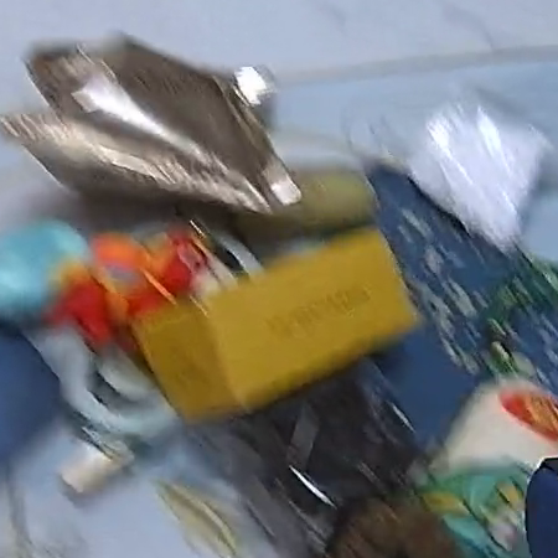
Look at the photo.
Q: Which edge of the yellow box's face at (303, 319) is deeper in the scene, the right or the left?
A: right
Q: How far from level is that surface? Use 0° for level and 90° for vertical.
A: 31°
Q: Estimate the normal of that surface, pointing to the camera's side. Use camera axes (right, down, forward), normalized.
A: [0.56, -0.30, -0.77]
